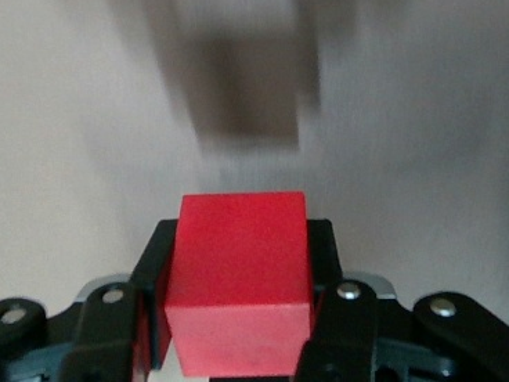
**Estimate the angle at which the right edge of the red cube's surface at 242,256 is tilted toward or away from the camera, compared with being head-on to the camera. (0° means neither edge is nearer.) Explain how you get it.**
Normal (right, down, forward): (-0.03, -0.64, -0.76)
Result: toward the camera by 3°

